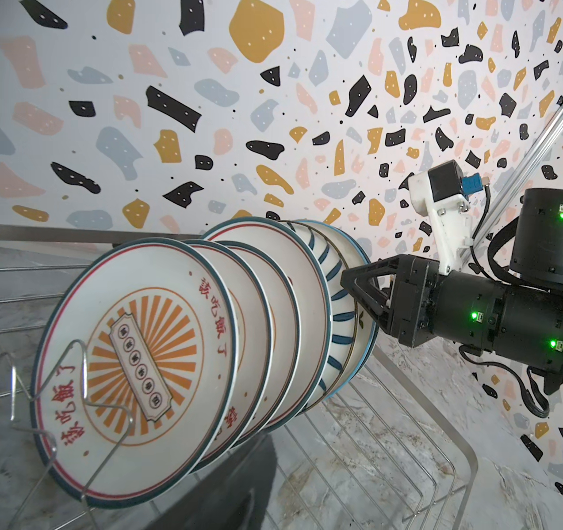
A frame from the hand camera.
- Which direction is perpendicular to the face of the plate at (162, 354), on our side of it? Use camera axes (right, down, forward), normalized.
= (-0.58, -0.22, -0.78)
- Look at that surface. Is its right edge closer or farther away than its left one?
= Closer.
